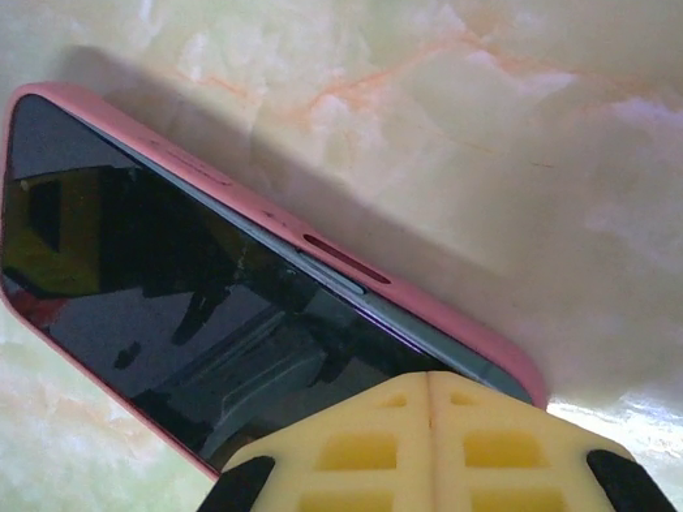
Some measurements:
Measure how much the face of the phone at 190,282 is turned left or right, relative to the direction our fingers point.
left by 20 degrees
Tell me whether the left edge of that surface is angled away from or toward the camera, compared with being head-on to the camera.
away
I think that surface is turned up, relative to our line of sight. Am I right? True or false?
false
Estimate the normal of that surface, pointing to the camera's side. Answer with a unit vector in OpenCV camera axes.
x=-0.48, y=0.28, z=-0.83
